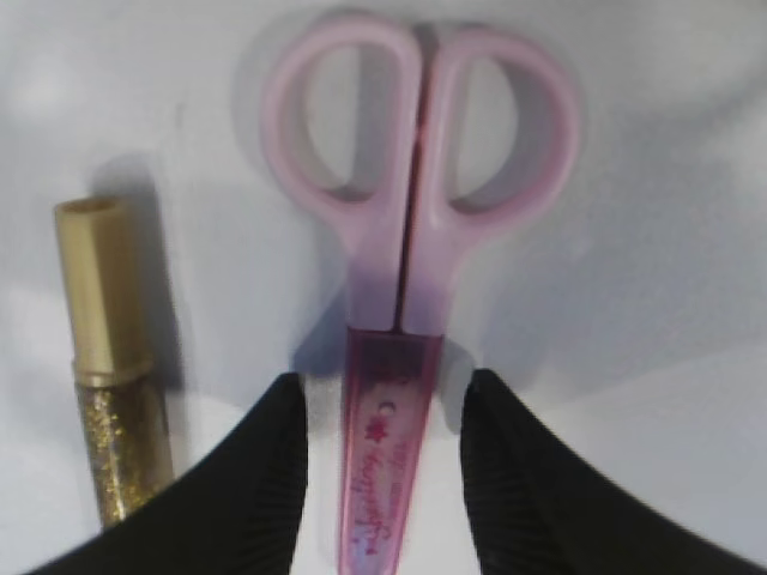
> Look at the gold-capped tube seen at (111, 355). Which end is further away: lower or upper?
the lower end
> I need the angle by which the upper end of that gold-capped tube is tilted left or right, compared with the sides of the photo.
left by 10 degrees
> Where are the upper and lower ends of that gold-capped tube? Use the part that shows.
(82, 199) and (140, 516)
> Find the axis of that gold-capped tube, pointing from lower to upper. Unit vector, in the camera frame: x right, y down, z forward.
[0.00, -0.92, -0.39]
